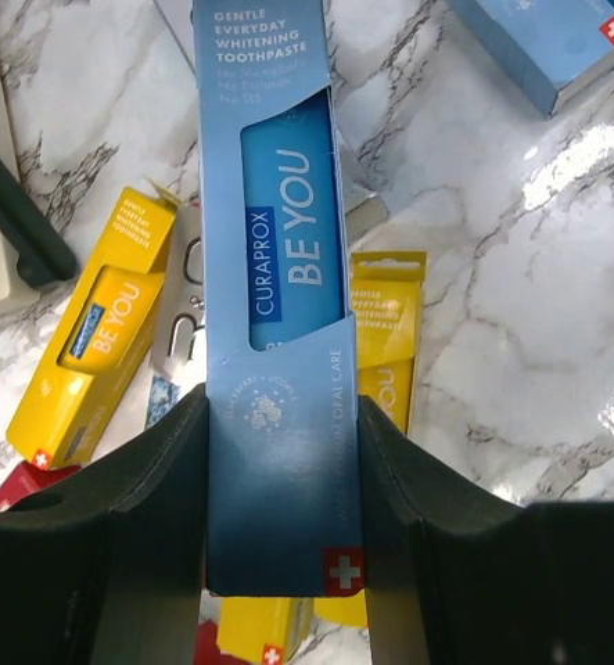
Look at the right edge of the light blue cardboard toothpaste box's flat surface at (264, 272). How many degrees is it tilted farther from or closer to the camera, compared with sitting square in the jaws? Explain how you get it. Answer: Normal (right, down, forward): x=0.08, y=-0.23, z=-0.97
Line between the fingertips: x=1.00, y=0.00, z=-0.01
Result: Farther by 5°
